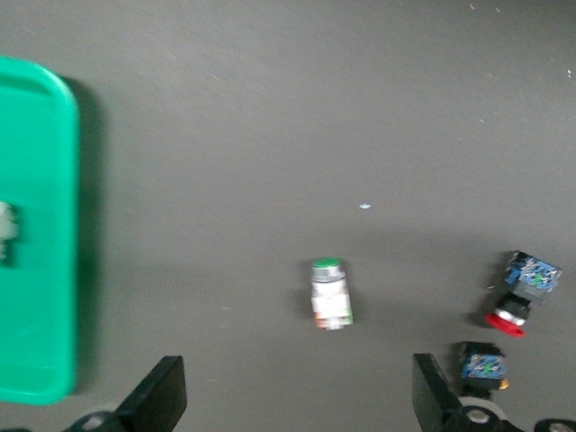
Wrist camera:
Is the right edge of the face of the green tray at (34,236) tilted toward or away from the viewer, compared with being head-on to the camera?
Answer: toward the viewer
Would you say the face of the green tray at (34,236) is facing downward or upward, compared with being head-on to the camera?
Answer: downward
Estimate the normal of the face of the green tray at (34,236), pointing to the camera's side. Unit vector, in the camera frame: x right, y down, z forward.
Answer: (-0.11, 0.19, -0.98)
